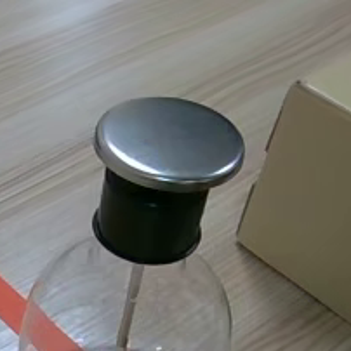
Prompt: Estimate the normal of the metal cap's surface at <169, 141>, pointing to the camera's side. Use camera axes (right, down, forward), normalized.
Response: x=0.18, y=-0.79, z=-0.59

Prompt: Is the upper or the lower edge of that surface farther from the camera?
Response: the upper edge

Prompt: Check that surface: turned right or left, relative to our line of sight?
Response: right

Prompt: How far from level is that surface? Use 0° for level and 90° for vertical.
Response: 2 degrees

